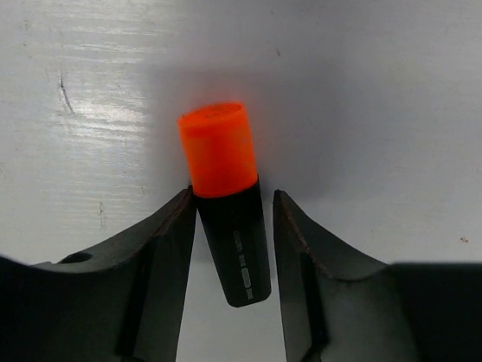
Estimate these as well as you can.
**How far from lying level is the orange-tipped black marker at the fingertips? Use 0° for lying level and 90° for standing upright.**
1°

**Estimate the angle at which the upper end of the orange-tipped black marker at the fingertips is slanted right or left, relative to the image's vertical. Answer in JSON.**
{"direction": "left", "degrees": 12}

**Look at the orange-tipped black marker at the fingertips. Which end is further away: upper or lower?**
Lower

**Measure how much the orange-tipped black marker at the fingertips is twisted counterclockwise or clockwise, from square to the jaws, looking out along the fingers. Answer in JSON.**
{"direction": "counterclockwise", "degrees": 9}

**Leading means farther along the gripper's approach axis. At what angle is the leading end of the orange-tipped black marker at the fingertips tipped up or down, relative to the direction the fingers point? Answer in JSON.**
{"direction": "up", "degrees": 69}

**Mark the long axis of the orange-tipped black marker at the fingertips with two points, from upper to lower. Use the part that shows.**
column 208, row 106 and column 250, row 304

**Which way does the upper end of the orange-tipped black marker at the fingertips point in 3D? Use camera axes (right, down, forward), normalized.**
[-0.15, -0.82, -0.55]

